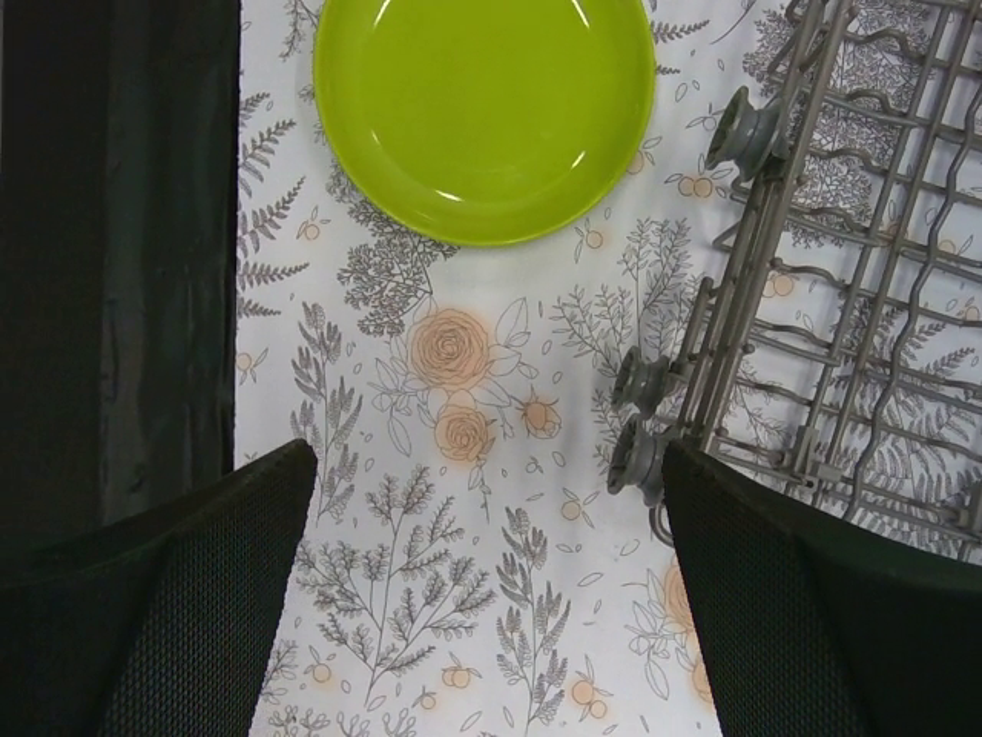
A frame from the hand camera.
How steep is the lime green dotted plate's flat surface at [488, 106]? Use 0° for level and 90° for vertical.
4°
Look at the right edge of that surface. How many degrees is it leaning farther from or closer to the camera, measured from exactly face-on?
0°
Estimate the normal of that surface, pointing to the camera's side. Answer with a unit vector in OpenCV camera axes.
[0.01, 0.03, -1.00]
